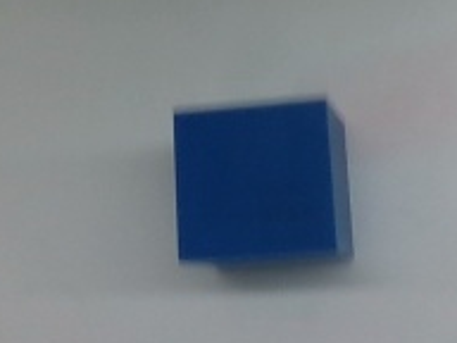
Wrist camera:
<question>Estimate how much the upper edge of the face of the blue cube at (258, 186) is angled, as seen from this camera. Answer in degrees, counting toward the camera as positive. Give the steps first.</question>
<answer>Normal (right, down, forward): [-0.25, -0.07, -0.97]
Result: -4</answer>
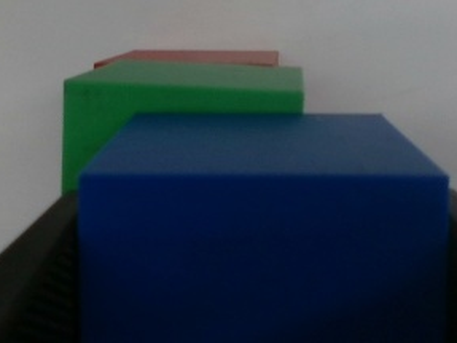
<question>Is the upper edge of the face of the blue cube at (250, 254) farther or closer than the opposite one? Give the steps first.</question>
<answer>Normal (right, down, forward): [0.04, 0.25, -0.97]
Result: Closer</answer>
